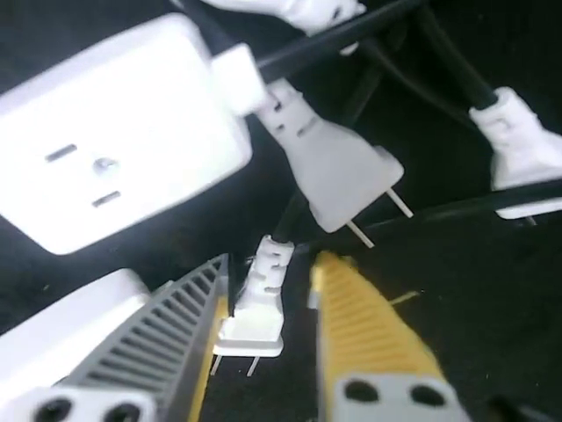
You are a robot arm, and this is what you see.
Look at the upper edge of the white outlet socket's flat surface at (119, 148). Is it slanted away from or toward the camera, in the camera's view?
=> Toward
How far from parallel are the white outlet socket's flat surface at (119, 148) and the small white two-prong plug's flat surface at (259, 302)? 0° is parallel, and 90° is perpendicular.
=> 12 deg
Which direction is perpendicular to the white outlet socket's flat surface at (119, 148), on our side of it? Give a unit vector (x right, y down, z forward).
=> [0.18, 0.60, -0.78]
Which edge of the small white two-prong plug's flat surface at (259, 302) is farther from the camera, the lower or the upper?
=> Lower
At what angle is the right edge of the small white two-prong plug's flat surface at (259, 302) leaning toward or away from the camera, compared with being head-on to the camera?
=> 0 deg
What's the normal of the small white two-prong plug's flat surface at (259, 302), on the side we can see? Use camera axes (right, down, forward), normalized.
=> [0.04, 0.48, -0.88]
